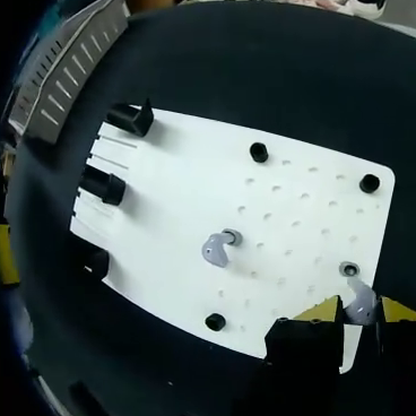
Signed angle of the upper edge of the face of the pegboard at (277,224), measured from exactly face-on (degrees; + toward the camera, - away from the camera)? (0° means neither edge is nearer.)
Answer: -6
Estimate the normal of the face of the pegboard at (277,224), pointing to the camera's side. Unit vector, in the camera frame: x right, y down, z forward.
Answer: x=-0.39, y=-0.17, z=-0.91
